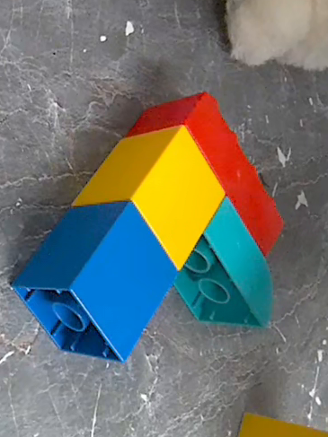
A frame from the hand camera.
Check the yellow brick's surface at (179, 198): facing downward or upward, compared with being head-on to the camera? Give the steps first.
Normal (right, down, forward): [0.74, -0.08, -0.67]
Result: Up.
